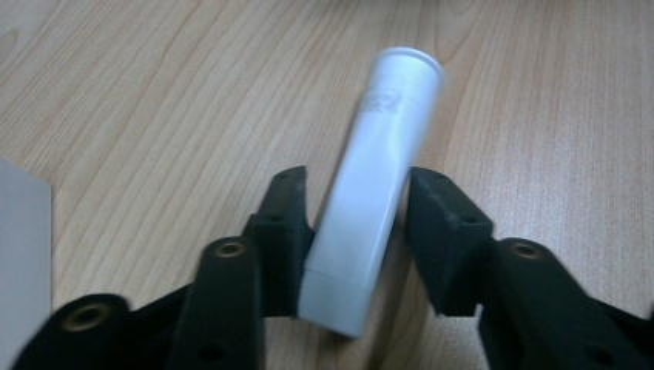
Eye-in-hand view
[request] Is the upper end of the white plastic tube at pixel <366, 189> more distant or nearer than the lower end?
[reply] More distant.
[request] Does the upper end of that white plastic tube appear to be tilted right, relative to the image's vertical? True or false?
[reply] True.
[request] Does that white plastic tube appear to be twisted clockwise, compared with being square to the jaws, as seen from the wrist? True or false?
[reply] True.
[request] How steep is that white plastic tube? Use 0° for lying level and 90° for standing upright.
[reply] 8°.
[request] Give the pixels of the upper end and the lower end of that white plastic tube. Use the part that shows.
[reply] <412, 48> and <321, 326>
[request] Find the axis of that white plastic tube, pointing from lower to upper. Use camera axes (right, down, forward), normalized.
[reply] [0.33, -0.92, 0.23]
